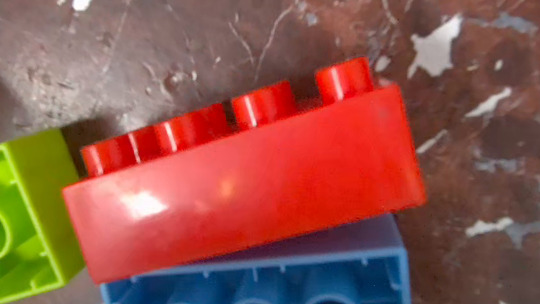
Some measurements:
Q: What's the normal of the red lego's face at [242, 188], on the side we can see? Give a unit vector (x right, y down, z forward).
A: x=-0.13, y=0.22, z=-0.97
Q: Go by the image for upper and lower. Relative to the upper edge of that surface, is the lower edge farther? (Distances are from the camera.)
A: yes
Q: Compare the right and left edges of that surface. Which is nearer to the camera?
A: right
